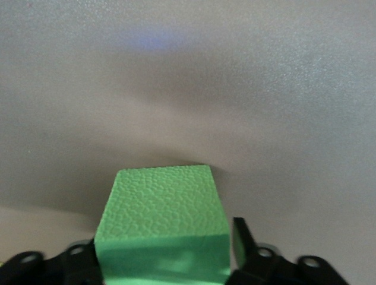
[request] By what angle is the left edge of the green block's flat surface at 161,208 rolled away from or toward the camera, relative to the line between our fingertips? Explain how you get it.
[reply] Normal (right, down, forward): (-0.04, -0.91, -0.41)
Line between the fingertips: (1.00, -0.02, -0.02)
Result: away from the camera by 1 degree
